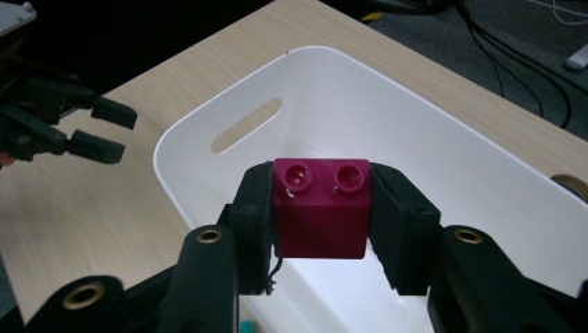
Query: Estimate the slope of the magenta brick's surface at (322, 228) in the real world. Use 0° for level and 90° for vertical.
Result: 62°
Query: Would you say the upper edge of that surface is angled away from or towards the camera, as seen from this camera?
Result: Towards the camera
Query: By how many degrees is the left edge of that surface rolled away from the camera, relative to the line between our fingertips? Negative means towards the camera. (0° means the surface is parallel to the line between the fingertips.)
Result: 3
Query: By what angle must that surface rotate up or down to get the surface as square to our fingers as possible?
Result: Turn it up by 12°
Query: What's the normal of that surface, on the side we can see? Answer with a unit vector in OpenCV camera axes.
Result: (-0.05, 0.50, -0.86)
